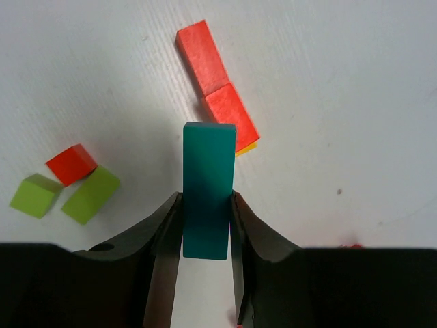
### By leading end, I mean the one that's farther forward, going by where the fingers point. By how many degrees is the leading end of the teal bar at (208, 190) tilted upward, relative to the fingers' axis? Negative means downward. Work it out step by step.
Ends: upper (212, 123); lower (204, 259)
Axis, lower to upper (right, down, forward): x=0.07, y=-0.95, z=-0.30
Fingers: x=0.01, y=-0.77, z=0.64
Result: 57

